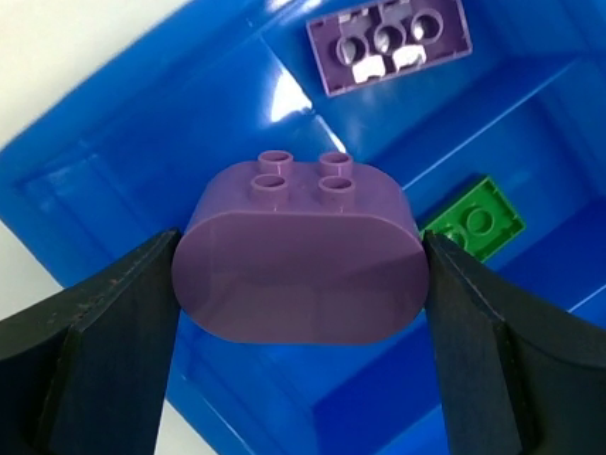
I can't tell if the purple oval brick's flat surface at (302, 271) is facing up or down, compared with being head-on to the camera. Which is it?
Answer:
down
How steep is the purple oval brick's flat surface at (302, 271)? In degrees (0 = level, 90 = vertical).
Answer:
11°
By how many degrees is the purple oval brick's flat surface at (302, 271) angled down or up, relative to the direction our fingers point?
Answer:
32° up
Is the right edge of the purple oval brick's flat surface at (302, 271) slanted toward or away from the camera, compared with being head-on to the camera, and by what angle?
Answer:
4° toward
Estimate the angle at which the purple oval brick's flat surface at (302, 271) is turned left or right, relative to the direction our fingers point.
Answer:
1° left
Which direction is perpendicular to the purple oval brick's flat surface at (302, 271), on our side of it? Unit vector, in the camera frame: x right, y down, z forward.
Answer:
[-0.05, 0.40, -0.91]
